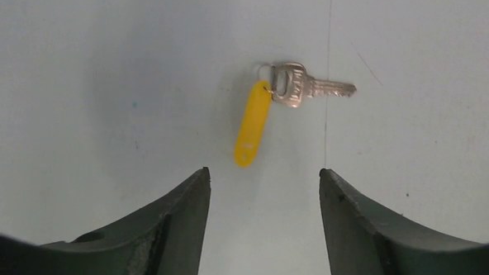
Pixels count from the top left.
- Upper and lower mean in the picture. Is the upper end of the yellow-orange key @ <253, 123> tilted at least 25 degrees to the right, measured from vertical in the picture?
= nope
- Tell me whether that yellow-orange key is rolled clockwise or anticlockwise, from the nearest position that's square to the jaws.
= clockwise
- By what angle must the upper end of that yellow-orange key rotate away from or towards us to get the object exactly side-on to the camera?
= turn it away from us by 5 degrees
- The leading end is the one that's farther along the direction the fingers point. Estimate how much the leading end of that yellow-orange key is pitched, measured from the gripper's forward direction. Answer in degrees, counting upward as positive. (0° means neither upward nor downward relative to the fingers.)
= 47
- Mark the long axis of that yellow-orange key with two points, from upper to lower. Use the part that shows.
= <265, 80> and <242, 166>
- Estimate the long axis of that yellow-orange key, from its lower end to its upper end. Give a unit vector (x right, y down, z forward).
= [0.26, -0.96, -0.14]
